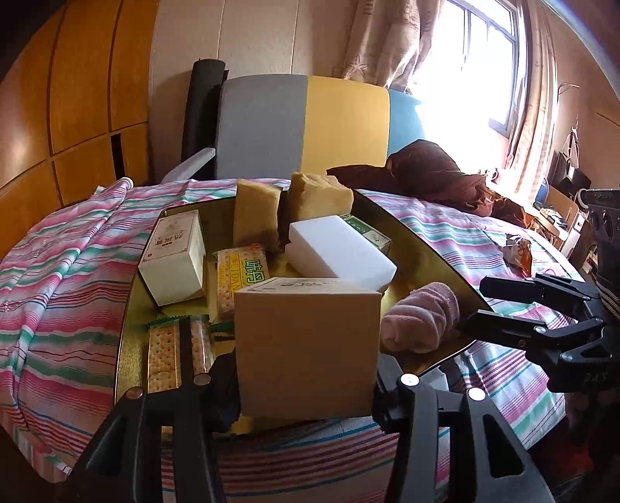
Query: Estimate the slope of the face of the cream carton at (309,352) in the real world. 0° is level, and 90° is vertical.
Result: 50°
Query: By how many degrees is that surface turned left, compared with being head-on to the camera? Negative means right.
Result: 2
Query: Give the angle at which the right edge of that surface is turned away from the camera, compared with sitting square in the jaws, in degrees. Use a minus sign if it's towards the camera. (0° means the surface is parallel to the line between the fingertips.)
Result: -3
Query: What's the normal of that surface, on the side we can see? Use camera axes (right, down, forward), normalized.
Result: [-0.03, -0.09, -1.00]
